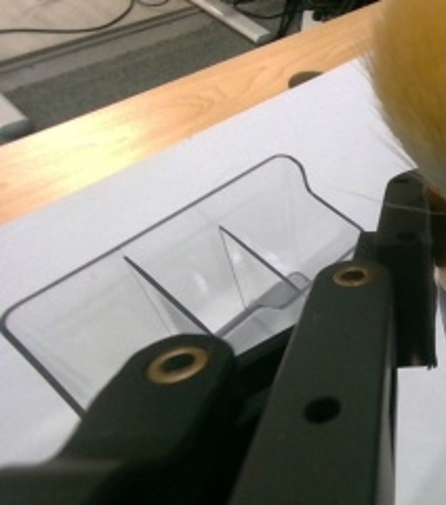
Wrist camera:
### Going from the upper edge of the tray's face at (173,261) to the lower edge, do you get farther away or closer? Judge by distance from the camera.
farther away

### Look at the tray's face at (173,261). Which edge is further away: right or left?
right

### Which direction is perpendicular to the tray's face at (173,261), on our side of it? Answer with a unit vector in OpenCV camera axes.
x=0.62, y=0.52, z=-0.58

